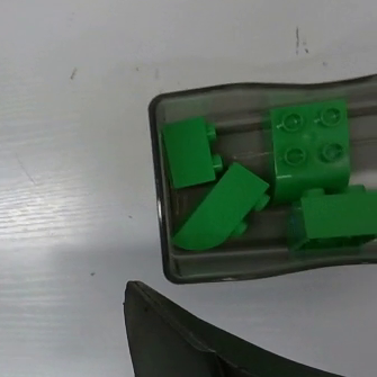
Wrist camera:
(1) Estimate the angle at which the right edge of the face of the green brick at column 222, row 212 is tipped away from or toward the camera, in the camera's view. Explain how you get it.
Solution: Normal (right, down, forward): (0.06, -0.06, -1.00)
Result: 8 degrees away
